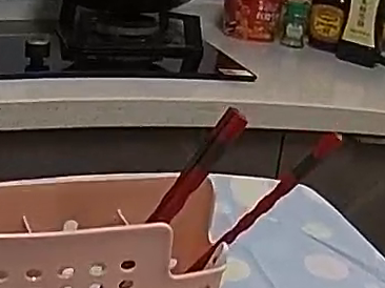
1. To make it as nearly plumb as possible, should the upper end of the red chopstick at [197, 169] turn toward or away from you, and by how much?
turn it 6 degrees toward me
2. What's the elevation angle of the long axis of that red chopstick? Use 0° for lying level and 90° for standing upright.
63 degrees
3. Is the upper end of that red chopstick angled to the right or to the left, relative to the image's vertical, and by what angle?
37 degrees to the right
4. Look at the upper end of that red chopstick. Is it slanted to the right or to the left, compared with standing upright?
to the right
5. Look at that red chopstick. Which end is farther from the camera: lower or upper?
the lower end
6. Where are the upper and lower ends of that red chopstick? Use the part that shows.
[240, 111] and [154, 226]
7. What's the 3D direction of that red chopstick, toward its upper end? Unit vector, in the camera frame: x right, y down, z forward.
(0.57, -0.79, -0.23)
